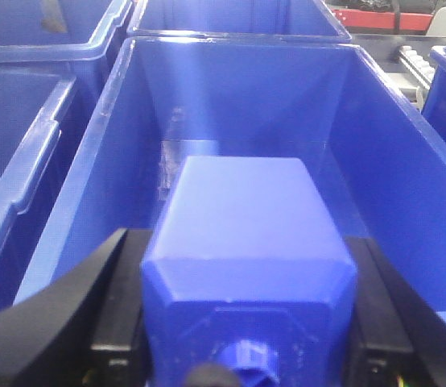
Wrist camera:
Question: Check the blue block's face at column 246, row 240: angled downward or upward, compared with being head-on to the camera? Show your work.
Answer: Normal (right, down, forward): (0.03, -0.87, -0.50)
Result: Up

